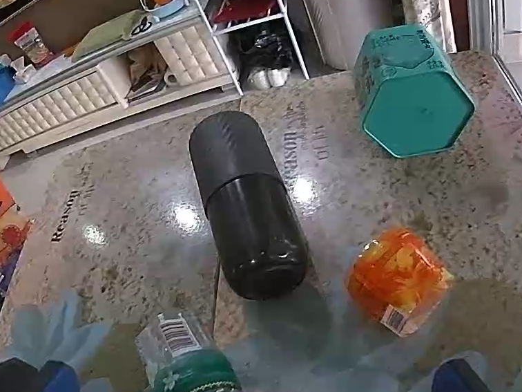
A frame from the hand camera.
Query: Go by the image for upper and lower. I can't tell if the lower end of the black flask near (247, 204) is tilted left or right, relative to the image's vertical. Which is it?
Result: Right.
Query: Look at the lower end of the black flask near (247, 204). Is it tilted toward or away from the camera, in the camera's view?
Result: Toward the camera.
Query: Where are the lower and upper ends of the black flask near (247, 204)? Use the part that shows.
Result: (272, 298) and (222, 111)
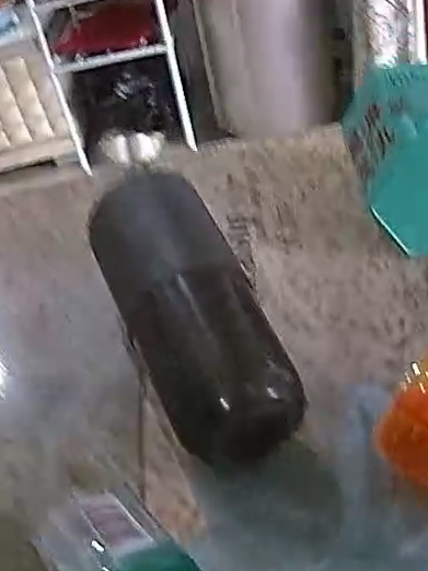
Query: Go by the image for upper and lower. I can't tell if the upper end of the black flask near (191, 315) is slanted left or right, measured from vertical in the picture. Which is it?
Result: Left.
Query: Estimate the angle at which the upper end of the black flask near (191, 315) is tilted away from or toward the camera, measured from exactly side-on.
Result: 36° away from the camera.
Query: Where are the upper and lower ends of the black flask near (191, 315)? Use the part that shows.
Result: (121, 166) and (263, 462)
